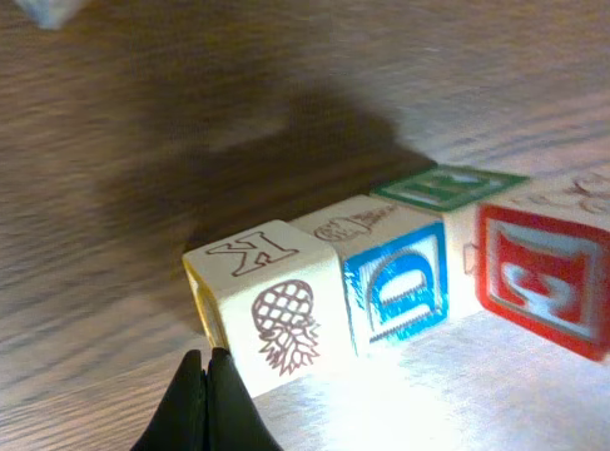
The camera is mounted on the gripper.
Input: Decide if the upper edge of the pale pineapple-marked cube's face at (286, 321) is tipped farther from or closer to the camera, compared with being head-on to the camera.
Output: closer
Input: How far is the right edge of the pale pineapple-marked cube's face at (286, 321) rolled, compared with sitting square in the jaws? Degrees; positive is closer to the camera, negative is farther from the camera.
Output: -15
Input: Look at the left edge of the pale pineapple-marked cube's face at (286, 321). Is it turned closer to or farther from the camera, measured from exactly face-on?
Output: closer
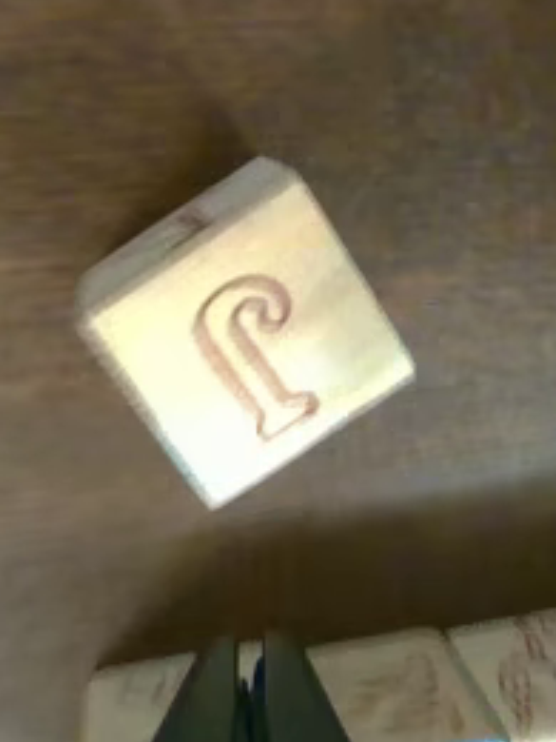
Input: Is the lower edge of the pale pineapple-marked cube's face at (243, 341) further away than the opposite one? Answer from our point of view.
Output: yes
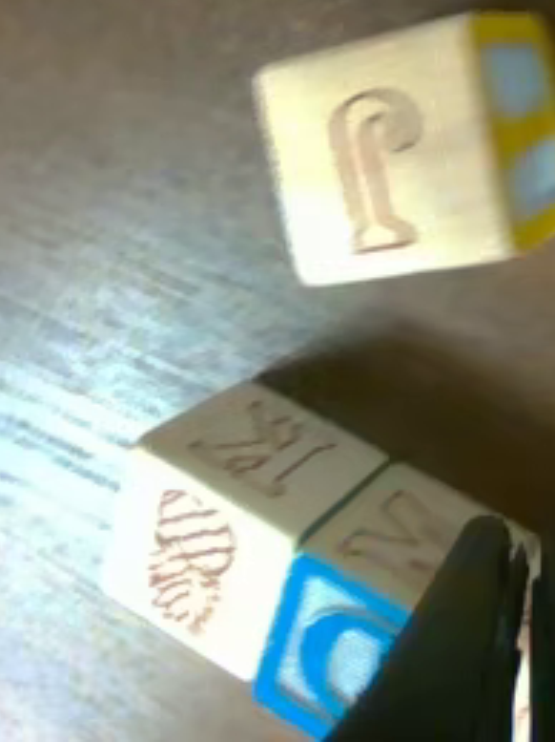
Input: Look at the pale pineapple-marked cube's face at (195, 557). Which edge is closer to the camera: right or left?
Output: right
